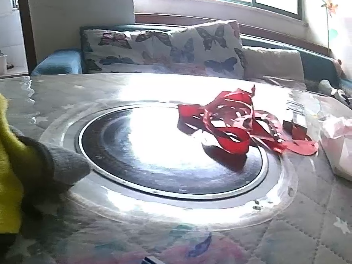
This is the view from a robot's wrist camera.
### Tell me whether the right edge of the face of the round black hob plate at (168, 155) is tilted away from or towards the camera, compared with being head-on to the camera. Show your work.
Normal (right, down, forward): [0.10, -0.91, -0.40]
Result: away

